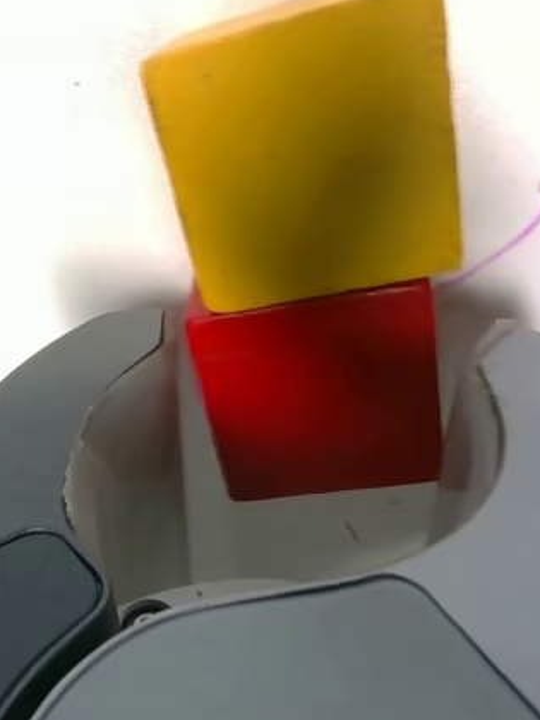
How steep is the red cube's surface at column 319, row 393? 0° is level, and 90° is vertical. 4°
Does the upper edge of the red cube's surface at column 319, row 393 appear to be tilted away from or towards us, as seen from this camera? Towards us
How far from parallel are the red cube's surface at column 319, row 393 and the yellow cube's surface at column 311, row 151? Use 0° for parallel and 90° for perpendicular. 4°
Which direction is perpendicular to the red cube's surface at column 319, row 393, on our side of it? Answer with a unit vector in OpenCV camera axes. x=-0.01, y=0.43, z=-0.90
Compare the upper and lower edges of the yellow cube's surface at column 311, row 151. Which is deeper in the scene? The lower edge
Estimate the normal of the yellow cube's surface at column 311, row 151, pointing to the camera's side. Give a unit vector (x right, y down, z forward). x=-0.01, y=0.48, z=-0.88
